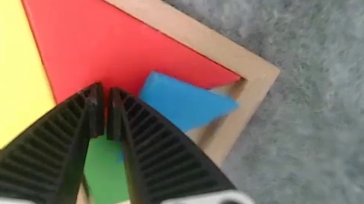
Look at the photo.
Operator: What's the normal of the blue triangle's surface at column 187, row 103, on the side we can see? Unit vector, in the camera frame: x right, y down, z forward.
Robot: (0.29, 0.42, -0.86)
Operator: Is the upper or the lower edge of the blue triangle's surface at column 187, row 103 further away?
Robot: lower
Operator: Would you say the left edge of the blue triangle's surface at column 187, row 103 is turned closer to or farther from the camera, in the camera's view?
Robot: closer
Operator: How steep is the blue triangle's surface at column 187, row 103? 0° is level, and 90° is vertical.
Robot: 4 deg
